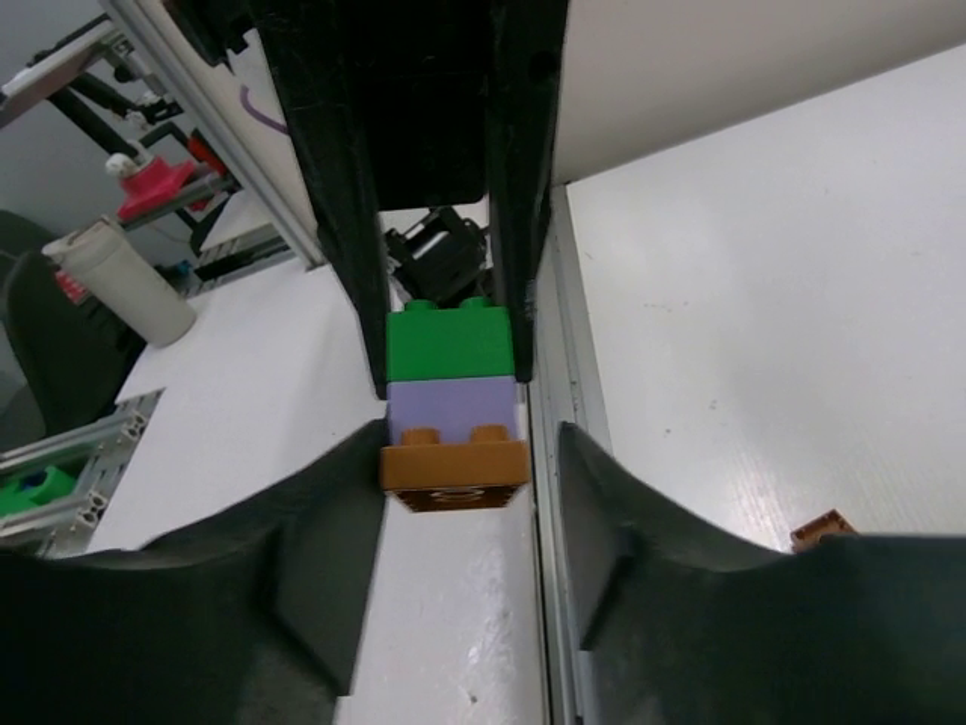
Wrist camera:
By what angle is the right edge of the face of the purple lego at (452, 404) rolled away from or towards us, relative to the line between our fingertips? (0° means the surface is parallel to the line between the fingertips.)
Away from us by 4°
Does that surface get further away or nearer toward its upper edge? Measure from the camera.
Further away
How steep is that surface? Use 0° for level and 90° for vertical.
31°
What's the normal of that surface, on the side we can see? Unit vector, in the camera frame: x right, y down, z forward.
(0.04, -0.44, -0.90)
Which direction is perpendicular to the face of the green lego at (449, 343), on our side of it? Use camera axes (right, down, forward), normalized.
(0.01, -0.40, -0.92)
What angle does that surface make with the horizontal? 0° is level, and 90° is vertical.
31°
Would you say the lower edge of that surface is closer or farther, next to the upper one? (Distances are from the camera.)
Closer
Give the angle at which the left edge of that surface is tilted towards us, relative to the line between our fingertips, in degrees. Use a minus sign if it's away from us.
2
